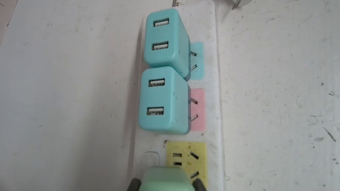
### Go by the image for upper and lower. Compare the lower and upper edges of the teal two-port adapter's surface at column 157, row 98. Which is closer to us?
lower

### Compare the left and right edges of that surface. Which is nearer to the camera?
right

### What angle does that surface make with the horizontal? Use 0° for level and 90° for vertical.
1°

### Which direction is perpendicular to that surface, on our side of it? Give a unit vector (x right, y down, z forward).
(-0.32, -0.22, -0.92)

